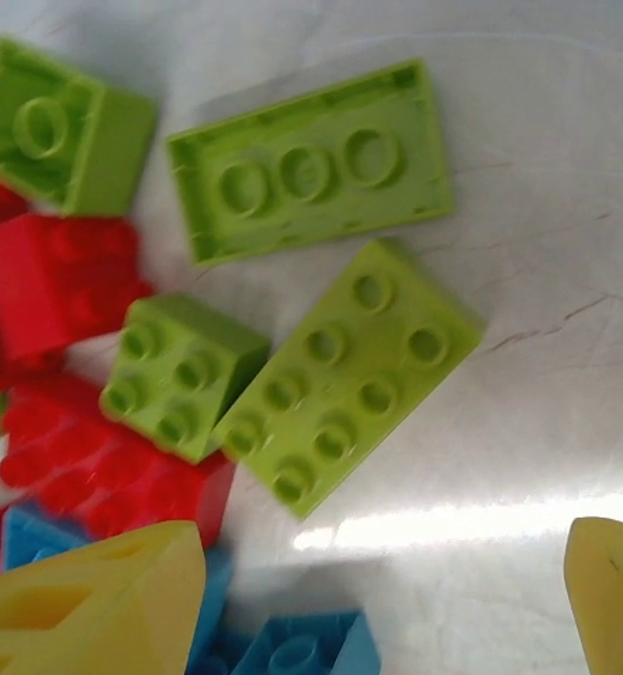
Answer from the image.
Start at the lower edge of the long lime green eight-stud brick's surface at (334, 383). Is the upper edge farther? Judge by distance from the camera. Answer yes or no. No.
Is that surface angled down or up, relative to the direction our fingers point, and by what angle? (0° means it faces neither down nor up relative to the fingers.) Up by 15°.
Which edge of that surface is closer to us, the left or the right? The right edge.
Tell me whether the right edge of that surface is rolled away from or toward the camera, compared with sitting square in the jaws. Toward the camera.
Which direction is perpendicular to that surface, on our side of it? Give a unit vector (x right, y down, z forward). [-0.40, 0.18, -0.90]
